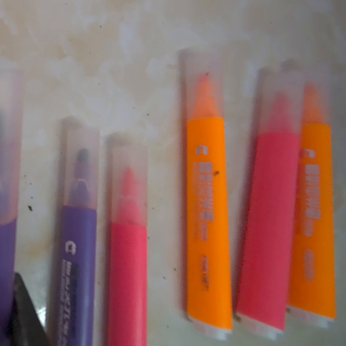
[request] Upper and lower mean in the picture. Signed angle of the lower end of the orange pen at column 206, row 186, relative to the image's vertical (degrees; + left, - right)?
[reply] -2
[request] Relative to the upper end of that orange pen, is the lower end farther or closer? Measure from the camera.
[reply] closer
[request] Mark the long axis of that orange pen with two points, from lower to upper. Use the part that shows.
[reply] column 211, row 337 and column 201, row 50
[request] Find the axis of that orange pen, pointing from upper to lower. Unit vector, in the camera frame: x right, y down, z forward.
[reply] x=-0.02, y=0.98, z=-0.18
